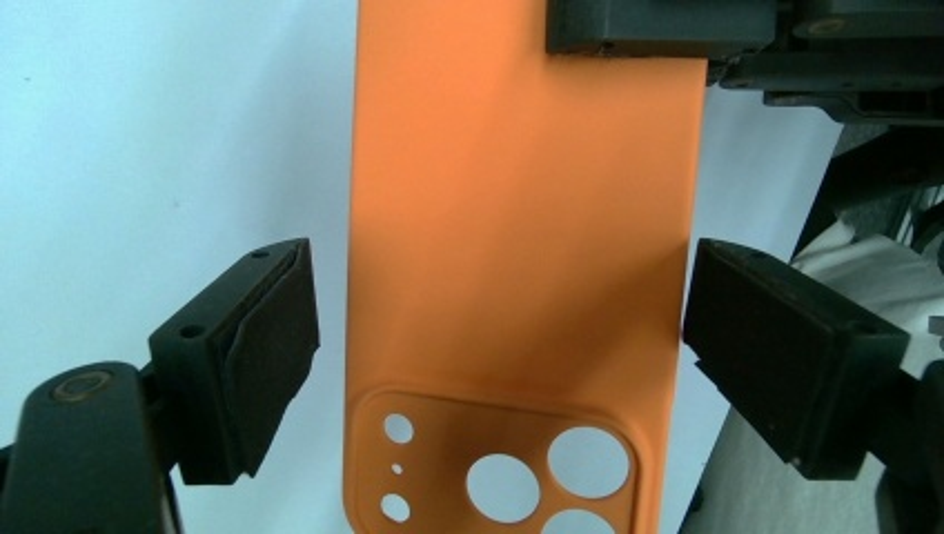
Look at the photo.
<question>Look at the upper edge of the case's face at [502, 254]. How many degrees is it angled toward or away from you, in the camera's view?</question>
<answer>2° toward</answer>
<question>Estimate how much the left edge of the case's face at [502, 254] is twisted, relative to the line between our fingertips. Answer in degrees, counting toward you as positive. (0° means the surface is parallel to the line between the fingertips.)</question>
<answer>-6</answer>
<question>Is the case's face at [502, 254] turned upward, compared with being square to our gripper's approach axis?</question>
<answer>Yes</answer>
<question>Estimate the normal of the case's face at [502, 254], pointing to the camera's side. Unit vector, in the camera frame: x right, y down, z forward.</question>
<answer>[-0.10, 0.07, -0.99]</answer>
